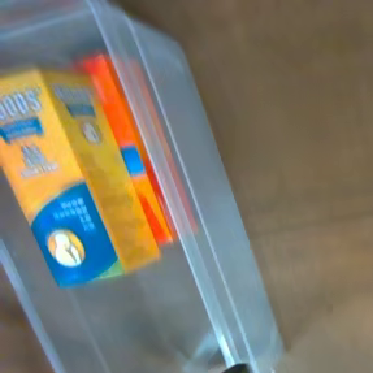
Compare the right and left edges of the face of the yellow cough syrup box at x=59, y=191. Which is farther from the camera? Left.
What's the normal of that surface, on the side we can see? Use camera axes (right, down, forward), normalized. x=-0.50, y=0.14, z=-0.86
